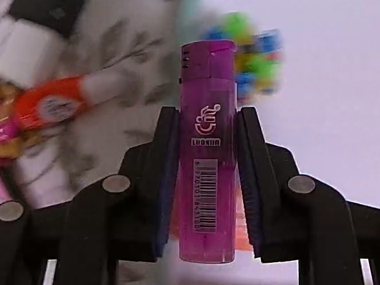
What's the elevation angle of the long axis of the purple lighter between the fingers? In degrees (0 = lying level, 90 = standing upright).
10°
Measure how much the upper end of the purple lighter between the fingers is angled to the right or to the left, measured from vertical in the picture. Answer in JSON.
{"direction": "left", "degrees": 2}
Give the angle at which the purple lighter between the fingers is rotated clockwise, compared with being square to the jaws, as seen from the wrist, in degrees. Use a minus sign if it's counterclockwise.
-2
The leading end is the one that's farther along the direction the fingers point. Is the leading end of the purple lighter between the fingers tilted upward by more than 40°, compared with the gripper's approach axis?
Yes
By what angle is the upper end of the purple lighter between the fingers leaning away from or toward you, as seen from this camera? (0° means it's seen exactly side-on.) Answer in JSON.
{"direction": "toward", "degrees": 3}
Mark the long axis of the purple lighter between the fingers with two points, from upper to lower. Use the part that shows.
(203,41) and (209,263)
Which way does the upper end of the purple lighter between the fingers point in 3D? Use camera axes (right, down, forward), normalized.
x=-0.02, y=-1.00, z=-0.02
